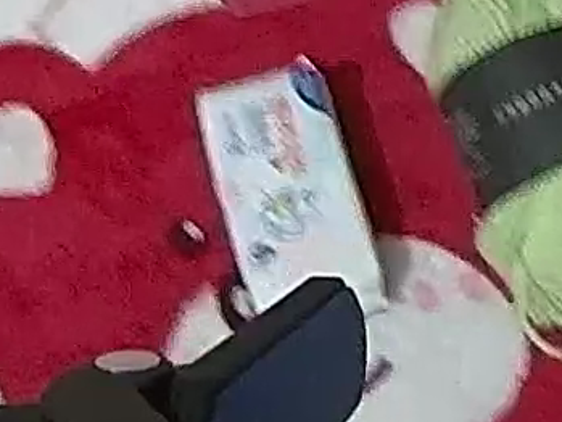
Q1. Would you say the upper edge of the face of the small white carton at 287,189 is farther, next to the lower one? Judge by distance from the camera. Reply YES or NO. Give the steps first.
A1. Normal (right, down, forward): [-0.16, -0.20, -0.97]
Result: YES

